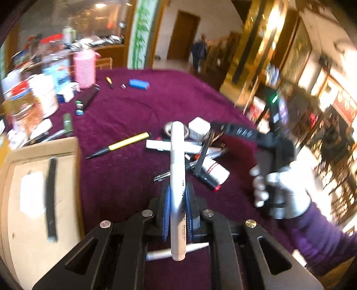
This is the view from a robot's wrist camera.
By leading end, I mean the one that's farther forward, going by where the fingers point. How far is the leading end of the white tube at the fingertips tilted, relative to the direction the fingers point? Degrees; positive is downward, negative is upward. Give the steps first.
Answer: Ends: upper 177,121; lower 178,260
Axis, lower to upper (right, down, forward): x=0.00, y=-0.92, z=0.39
Fingers: x=-0.02, y=-0.23, z=0.97
Result: -54
